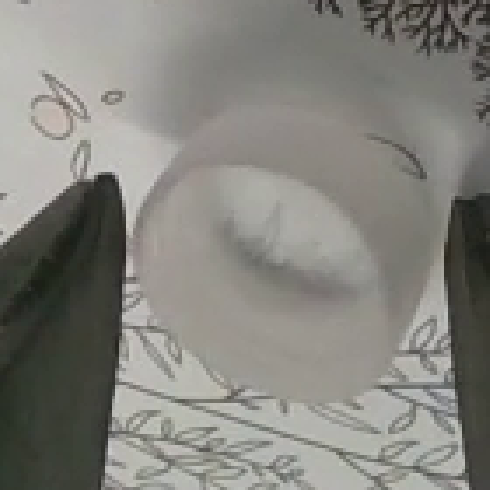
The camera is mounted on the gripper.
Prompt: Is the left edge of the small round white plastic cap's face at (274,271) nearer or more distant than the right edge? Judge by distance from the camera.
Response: More distant.

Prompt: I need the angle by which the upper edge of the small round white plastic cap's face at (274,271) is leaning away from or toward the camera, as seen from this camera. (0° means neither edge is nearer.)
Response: 28° toward the camera.

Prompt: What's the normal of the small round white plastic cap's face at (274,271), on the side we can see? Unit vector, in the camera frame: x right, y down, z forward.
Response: (-0.28, 0.44, -0.85)

